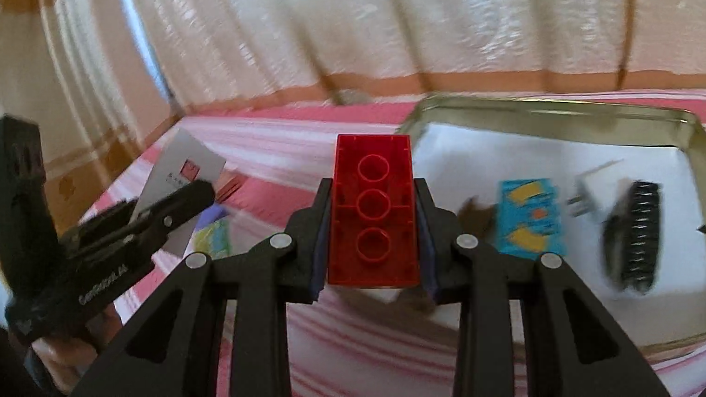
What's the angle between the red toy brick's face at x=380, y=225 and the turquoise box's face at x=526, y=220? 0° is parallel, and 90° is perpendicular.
27°.
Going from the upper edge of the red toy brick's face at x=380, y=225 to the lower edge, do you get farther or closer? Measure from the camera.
Closer.
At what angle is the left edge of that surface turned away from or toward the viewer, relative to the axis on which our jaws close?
2° away.
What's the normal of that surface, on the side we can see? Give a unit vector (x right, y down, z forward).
[-0.09, -0.32, -0.94]
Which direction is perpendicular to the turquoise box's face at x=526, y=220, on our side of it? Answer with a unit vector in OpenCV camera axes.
[-0.30, -0.65, -0.69]
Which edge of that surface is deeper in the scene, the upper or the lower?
Upper.
